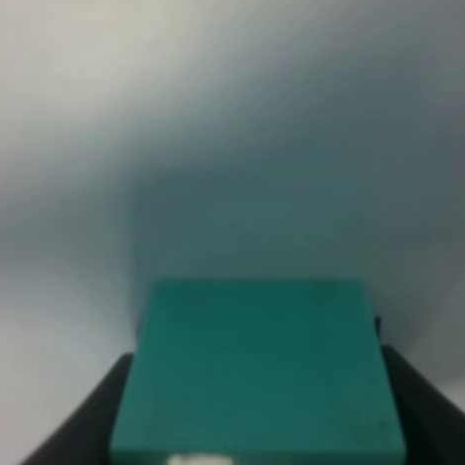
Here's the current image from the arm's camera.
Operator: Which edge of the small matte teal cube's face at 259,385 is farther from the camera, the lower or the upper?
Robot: Upper
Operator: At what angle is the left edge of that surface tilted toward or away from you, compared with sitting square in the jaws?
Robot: 2° away
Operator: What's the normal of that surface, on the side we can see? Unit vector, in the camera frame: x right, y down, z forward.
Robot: (-0.01, -0.81, -0.59)
